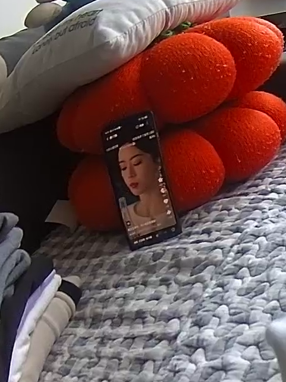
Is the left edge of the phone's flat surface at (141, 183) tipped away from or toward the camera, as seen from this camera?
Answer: away
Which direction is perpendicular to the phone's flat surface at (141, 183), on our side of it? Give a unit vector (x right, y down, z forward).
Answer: (-0.35, 0.08, -0.93)
